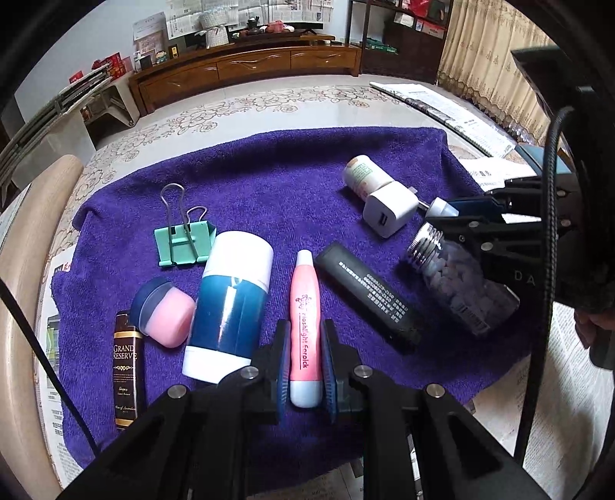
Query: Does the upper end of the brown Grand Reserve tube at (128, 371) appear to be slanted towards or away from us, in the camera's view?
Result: Away
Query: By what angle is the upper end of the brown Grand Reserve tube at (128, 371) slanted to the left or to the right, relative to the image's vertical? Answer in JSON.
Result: {"direction": "left", "degrees": 3}
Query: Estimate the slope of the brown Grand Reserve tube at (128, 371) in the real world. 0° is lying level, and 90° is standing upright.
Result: 1 degree
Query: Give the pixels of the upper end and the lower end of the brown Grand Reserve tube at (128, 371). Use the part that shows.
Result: (129, 311) and (135, 432)
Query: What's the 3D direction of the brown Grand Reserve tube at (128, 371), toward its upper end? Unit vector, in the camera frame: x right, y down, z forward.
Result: (-0.25, -0.79, 0.55)
